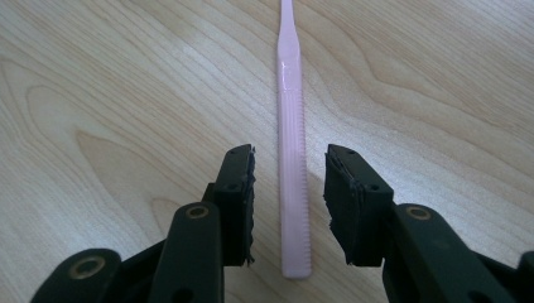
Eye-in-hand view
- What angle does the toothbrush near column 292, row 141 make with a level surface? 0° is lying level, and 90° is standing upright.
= 3 degrees
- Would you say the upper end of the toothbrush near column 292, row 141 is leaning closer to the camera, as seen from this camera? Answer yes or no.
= no
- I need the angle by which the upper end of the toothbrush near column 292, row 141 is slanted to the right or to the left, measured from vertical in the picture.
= 2 degrees to the left
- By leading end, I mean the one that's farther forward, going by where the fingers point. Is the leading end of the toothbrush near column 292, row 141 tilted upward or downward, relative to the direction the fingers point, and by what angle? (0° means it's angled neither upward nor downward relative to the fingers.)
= 62 degrees upward
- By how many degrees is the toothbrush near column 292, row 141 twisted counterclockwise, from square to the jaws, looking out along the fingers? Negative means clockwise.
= 2
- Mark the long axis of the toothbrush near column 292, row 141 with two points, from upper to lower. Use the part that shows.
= column 286, row 0 and column 297, row 278
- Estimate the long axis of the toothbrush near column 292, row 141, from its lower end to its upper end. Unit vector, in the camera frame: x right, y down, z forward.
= x=-0.02, y=-0.98, z=0.17
